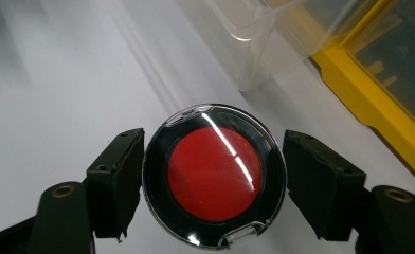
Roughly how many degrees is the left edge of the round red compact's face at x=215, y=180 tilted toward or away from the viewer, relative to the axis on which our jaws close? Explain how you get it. Normal (right, down, forward): [0.06, -0.27, -0.96]
Line between the fingertips: [1.00, 0.01, 0.08]
Result: 1° away
